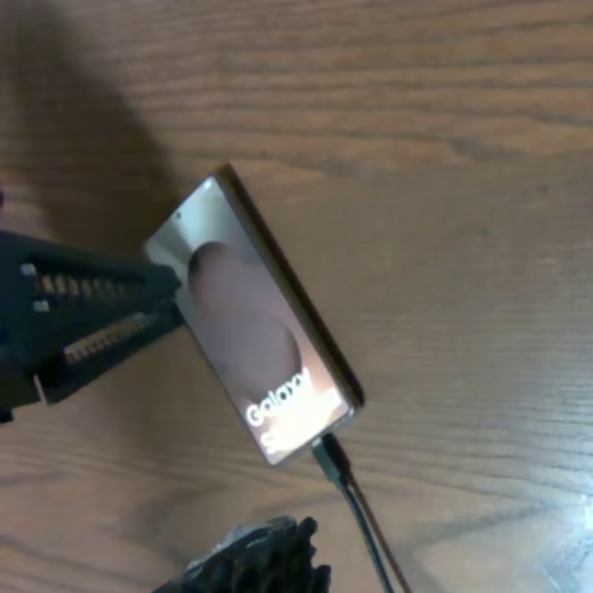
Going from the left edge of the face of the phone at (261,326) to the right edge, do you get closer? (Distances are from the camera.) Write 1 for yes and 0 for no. 1
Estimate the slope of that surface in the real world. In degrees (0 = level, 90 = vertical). 2°
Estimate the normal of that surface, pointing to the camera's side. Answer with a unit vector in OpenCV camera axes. [-0.69, 0.09, -0.72]
